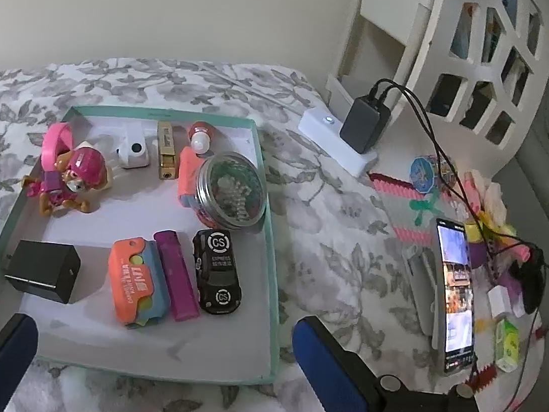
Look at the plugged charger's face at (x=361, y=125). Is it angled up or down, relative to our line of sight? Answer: Down
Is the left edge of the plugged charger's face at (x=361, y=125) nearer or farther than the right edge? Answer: Farther
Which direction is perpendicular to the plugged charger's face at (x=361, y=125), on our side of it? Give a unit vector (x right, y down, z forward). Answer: x=-0.68, y=0.40, z=-0.61
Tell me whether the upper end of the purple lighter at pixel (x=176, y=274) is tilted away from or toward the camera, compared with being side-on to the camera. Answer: Away
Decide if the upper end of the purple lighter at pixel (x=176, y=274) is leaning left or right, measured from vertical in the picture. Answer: Left
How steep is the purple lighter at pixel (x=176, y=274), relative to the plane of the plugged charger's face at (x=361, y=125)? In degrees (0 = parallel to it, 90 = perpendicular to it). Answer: 20°
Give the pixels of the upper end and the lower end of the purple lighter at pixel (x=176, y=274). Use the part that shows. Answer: (x=164, y=230) and (x=187, y=319)
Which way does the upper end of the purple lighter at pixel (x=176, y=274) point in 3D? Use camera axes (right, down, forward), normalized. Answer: x=-0.40, y=-0.78, z=0.48
